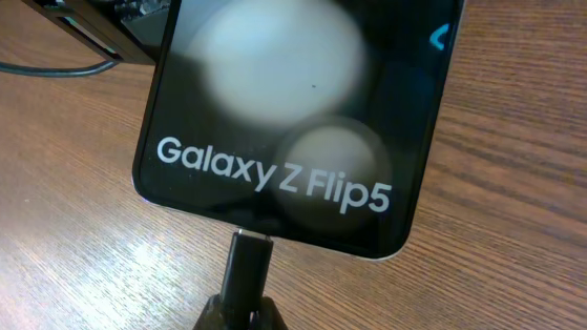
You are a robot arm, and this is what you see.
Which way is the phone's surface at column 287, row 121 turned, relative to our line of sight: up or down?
Up.
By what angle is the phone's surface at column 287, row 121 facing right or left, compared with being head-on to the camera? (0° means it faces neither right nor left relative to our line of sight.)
5° left.
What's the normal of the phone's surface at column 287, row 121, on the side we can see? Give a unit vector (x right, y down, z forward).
x=-0.06, y=-0.08, z=-1.00
